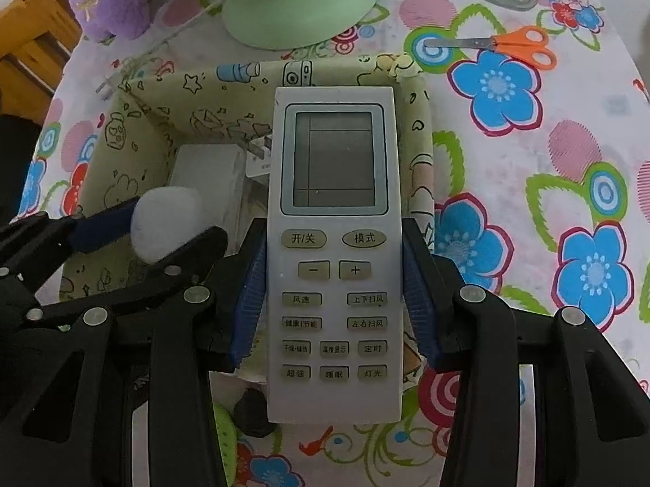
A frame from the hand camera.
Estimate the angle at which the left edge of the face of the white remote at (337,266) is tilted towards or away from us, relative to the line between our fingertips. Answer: 2 deg away
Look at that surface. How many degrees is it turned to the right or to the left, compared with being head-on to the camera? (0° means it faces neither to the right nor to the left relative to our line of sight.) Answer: 1 deg left
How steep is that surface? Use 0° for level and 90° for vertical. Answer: 11 deg
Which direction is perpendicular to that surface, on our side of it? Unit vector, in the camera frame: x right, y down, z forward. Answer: x=-0.05, y=-0.04, z=-1.00
